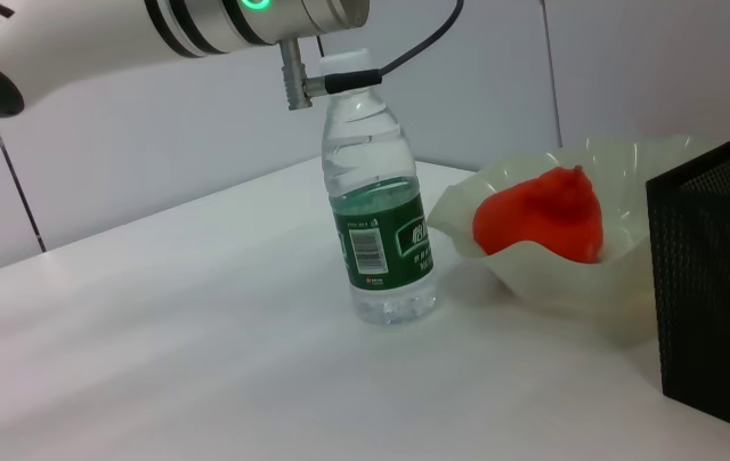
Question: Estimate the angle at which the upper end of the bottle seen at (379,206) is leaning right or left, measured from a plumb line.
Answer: 0 degrees.

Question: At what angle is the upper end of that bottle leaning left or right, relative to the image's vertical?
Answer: 12 degrees left.

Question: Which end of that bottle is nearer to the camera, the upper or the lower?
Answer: The upper end.

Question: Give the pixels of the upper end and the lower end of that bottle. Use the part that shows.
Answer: (354,90) and (404,322)

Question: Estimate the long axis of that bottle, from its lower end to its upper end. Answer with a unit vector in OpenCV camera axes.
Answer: x=-0.21, y=-0.94, z=-0.25

